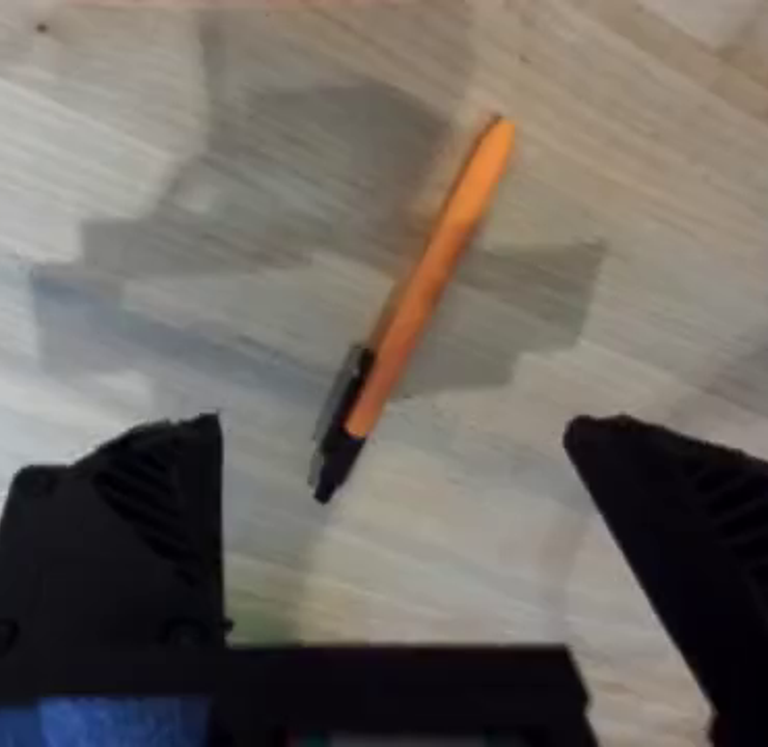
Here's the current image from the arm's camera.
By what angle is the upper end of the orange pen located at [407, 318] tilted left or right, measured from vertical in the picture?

28 degrees right.

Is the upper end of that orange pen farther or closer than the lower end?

Closer.

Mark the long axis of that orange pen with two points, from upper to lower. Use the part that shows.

[511, 121] and [313, 497]

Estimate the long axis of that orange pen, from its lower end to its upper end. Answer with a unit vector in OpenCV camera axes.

(0.43, -0.83, -0.36)

